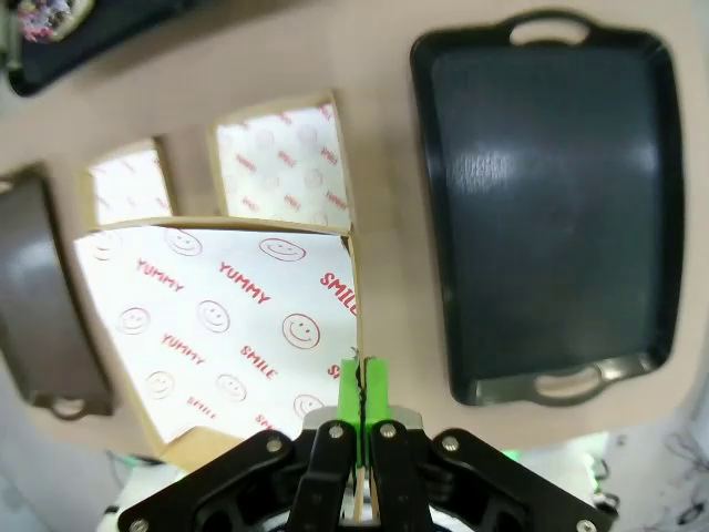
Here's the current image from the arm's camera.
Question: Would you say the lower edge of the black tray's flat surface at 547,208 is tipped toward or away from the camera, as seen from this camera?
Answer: away

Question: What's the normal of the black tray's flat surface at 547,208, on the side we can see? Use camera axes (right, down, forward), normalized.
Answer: x=-0.11, y=0.29, z=-0.95

